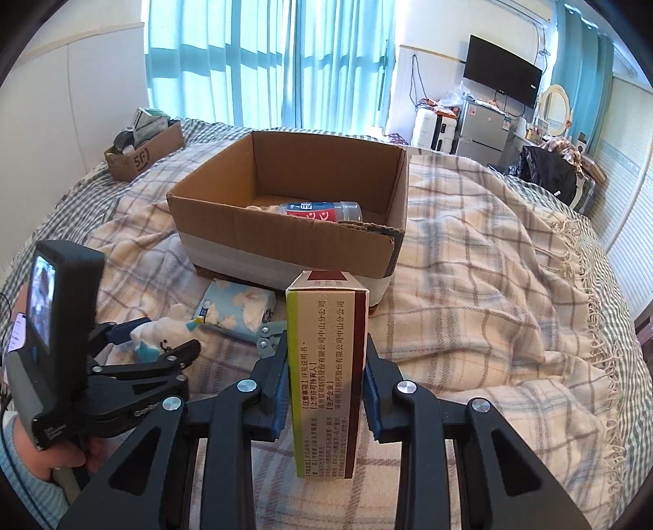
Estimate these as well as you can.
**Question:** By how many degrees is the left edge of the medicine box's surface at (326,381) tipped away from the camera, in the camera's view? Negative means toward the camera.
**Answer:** 0

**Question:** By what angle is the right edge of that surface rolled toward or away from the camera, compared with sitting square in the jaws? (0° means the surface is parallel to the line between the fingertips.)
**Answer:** 0°

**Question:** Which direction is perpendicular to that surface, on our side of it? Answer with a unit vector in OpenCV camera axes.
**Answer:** x=0.00, y=0.05, z=-1.00

